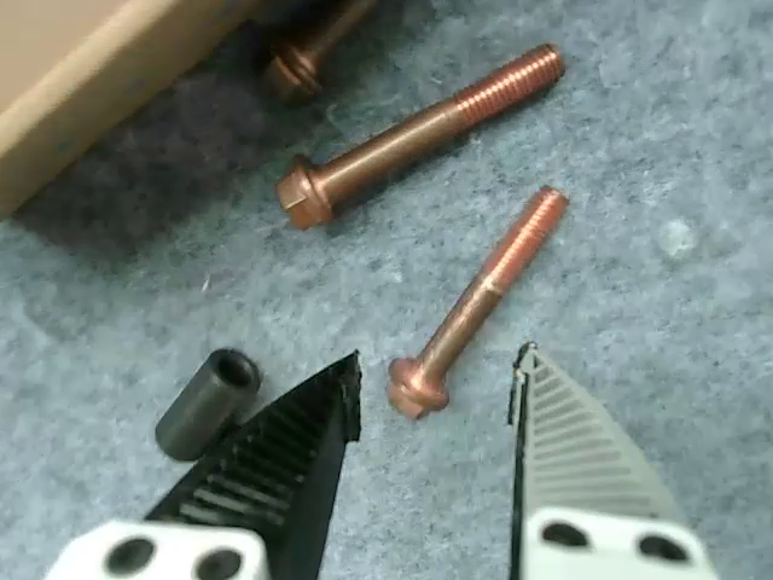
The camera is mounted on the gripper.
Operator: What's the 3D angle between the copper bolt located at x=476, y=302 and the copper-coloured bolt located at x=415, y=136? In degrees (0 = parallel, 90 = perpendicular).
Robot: 32°
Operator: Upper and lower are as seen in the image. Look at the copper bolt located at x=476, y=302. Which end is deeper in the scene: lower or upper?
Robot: the lower end
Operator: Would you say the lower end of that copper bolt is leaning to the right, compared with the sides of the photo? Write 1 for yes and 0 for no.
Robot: 0
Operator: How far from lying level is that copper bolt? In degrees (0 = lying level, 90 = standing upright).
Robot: 2°
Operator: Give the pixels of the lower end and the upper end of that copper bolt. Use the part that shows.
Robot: x=399, y=411 and x=557, y=190
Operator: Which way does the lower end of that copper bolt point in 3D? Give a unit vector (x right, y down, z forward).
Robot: x=-0.50, y=0.79, z=0.34
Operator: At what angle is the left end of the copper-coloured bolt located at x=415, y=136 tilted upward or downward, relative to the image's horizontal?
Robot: downward by 29°
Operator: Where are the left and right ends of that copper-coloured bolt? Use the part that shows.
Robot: x=283, y=209 and x=560, y=55
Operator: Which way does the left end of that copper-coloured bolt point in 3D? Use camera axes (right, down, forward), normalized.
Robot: x=-0.88, y=0.45, z=0.14
